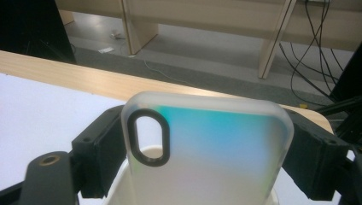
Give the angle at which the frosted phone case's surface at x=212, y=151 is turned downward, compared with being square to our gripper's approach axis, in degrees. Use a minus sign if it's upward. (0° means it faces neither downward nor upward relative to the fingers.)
8
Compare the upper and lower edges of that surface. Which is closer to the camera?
the upper edge
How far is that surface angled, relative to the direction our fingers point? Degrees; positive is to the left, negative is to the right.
5
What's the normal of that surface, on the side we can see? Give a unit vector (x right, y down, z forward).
x=-0.09, y=0.44, z=-0.90
